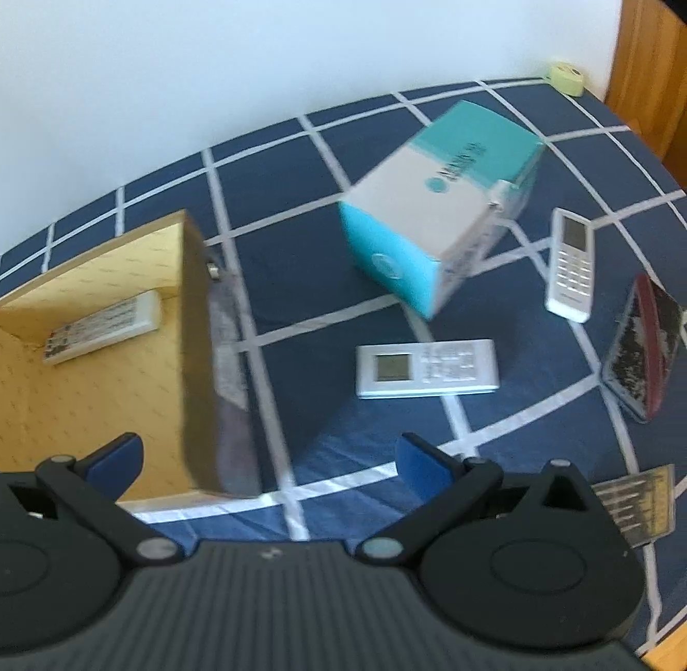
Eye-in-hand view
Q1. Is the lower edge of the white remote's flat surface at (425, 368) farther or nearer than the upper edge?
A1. nearer

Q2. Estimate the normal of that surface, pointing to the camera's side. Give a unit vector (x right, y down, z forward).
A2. (-0.13, -0.40, -0.91)

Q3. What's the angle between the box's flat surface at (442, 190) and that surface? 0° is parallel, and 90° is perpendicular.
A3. 4°

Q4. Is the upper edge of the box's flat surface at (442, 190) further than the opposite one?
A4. yep

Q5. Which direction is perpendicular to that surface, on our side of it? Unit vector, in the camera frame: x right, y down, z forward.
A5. (-0.07, -0.37, -0.92)

